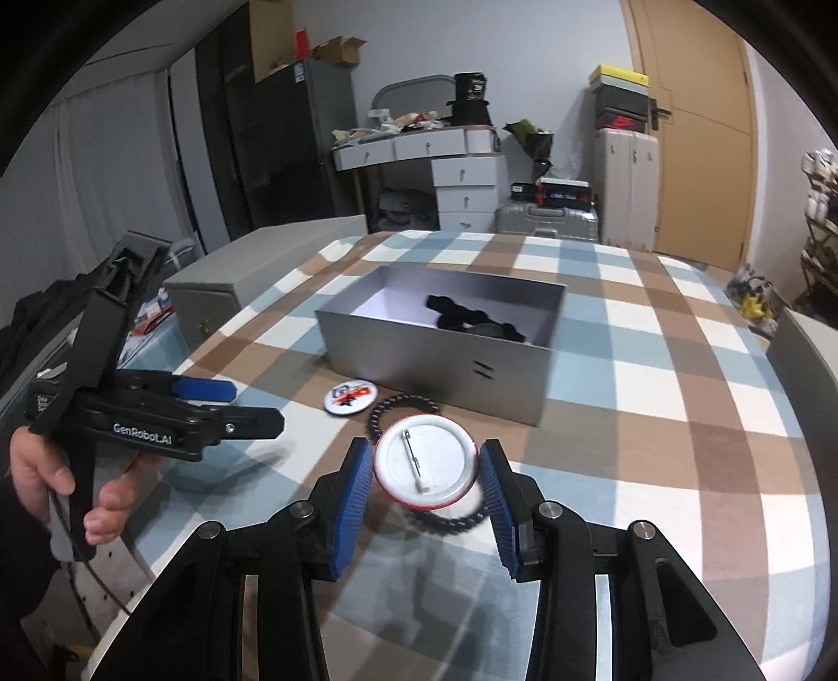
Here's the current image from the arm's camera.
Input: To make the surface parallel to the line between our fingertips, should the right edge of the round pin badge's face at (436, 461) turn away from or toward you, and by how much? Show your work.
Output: Normal (right, down, forward): x=-0.04, y=-0.66, z=-0.75
Line between the fingertips: x=1.00, y=0.00, z=-0.02
Result: Turn it away from me by 2 degrees.
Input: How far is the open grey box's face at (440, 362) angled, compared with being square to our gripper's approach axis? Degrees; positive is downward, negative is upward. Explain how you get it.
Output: Normal (right, down, forward): x=-0.46, y=0.52, z=-0.72
Fingers: x=0.02, y=-0.19, z=0.98
Result: 25
